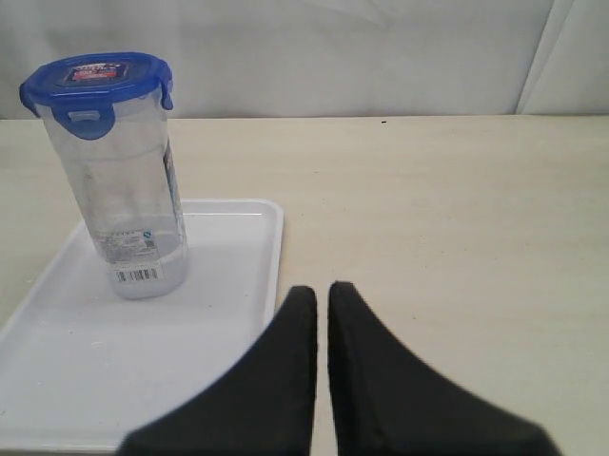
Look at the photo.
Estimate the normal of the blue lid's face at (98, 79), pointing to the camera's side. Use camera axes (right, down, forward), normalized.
(-0.03, -0.78, -0.62)
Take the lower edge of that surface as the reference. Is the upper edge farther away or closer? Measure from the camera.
Farther away
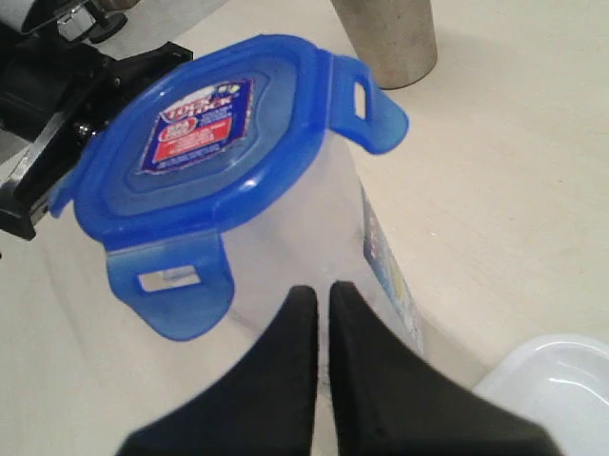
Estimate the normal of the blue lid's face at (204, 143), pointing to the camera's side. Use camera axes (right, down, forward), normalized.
(-0.39, -0.61, -0.69)
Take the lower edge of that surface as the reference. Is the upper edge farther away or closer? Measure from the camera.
Farther away
